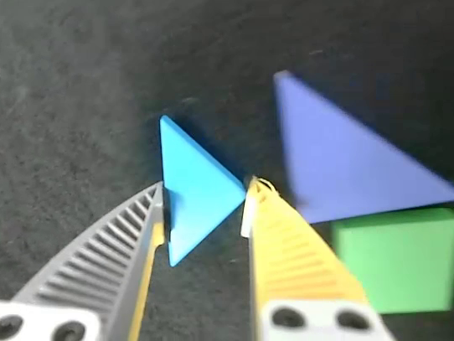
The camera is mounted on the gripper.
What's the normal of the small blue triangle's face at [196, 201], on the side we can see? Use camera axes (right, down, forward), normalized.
[-0.02, 0.35, -0.94]
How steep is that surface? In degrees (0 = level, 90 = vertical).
4°
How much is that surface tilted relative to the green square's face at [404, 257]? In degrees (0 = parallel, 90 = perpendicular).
4°
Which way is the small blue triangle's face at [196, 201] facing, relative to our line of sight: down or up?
down
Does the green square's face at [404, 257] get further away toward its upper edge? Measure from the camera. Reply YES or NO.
NO
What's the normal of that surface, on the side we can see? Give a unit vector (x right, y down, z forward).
[-0.04, 0.42, -0.91]
